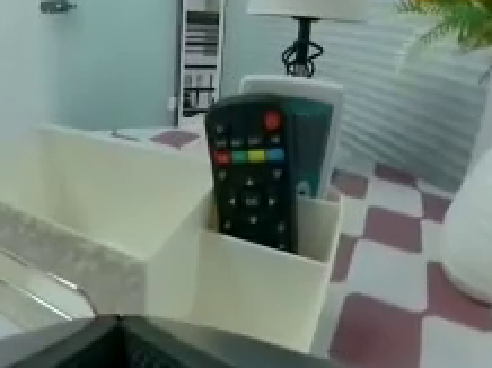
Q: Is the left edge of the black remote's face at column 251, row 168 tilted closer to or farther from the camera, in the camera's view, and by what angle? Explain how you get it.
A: Normal (right, down, forward): (-0.20, 0.31, -0.93)
Result: 11° farther from the camera
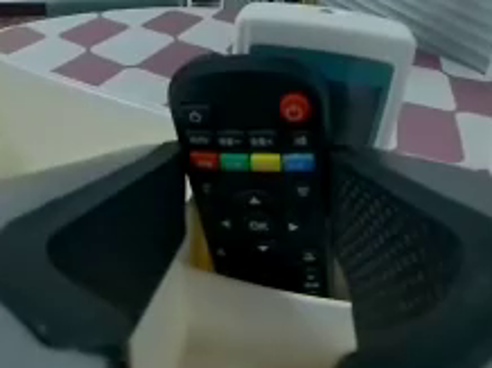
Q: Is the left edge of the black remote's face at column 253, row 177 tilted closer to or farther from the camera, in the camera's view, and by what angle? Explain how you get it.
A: Normal (right, down, forward): (-0.16, 0.66, -0.74)
Result: 10° farther from the camera
